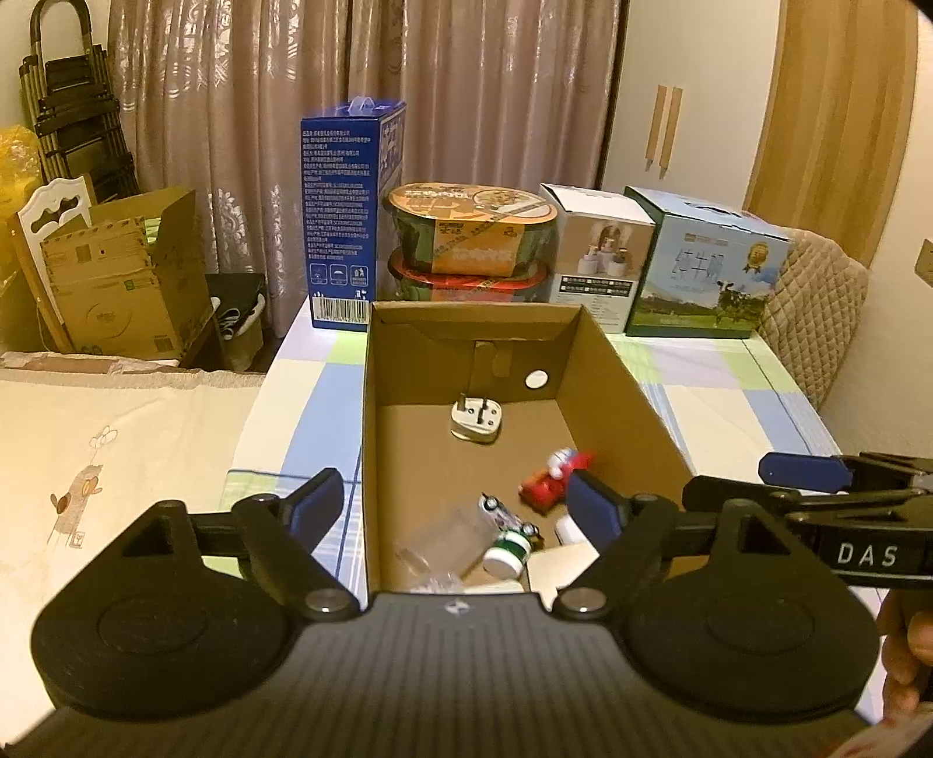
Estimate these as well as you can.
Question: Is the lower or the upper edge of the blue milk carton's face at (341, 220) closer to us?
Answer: the upper edge

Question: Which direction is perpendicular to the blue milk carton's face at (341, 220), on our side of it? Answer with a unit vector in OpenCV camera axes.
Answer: (0.00, 0.65, -0.76)

